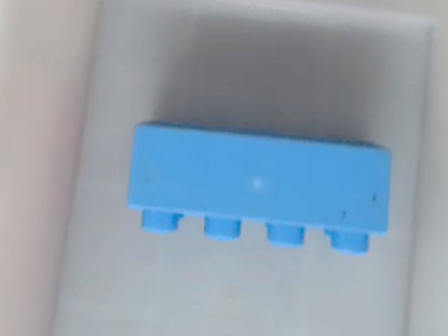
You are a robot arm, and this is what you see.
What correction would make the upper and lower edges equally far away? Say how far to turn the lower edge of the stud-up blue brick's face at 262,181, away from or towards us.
Turn it towards us by 5 degrees
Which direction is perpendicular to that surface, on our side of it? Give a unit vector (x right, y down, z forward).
(-0.03, 0.08, -1.00)
